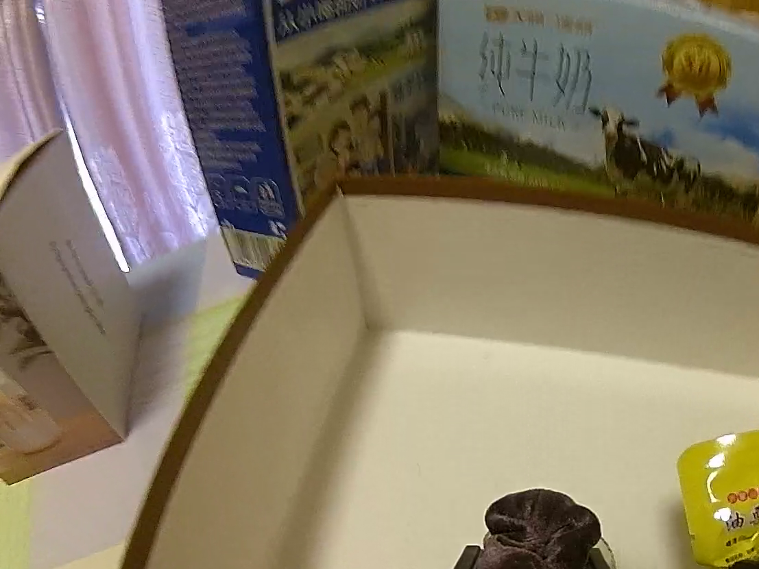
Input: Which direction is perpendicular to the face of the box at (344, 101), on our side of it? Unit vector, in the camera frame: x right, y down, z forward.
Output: (0.84, 0.26, -0.48)
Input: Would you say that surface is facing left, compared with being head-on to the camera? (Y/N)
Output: N
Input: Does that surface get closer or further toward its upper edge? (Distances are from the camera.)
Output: Closer.
